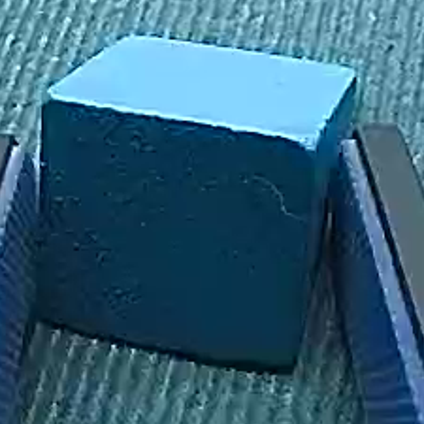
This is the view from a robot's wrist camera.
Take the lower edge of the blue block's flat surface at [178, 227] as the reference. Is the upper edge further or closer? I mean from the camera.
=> Closer
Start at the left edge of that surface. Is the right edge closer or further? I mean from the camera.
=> Closer
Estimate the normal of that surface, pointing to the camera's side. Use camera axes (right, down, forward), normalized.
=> x=-0.24, y=0.40, z=-0.88
